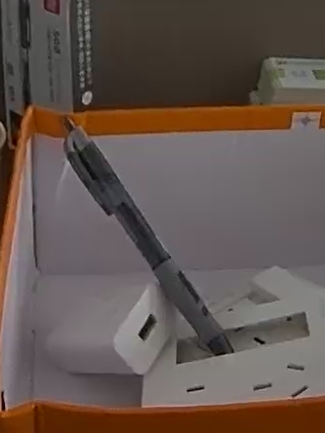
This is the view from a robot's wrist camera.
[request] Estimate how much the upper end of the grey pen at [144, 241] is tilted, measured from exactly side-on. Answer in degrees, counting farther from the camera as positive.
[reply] 16
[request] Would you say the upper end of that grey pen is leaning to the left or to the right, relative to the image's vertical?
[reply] Left.
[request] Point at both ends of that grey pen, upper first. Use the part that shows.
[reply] [65, 125] and [227, 355]
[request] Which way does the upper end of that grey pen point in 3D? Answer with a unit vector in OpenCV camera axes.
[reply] [-0.56, -0.78, 0.28]
